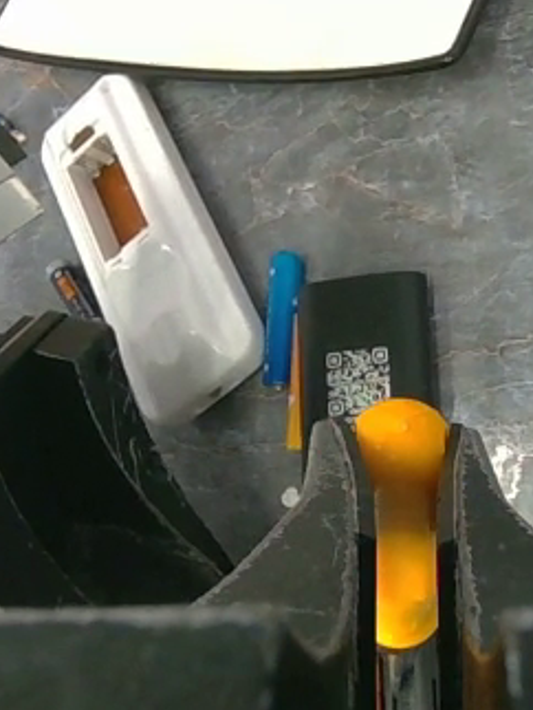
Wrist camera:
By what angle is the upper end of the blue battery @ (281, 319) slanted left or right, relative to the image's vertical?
6 degrees right
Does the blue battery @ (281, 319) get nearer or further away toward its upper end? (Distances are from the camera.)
Further away
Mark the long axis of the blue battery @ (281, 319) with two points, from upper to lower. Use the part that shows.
(288, 250) and (274, 387)
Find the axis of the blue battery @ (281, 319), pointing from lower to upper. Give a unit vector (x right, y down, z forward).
[0.10, -0.98, 0.15]
